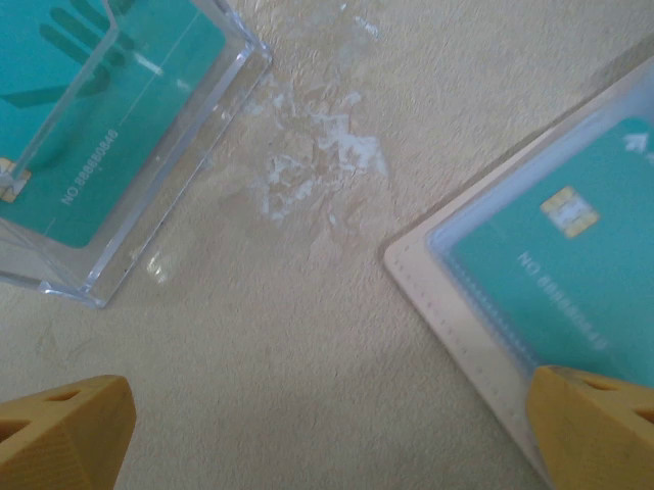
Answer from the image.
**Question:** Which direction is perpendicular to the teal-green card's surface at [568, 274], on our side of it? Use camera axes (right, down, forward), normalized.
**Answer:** (-0.37, -0.14, -0.92)

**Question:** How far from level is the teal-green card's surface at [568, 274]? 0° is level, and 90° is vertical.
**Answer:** 9 degrees

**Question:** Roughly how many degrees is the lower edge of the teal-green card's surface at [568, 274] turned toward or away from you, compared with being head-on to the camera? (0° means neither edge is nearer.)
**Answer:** 4 degrees toward

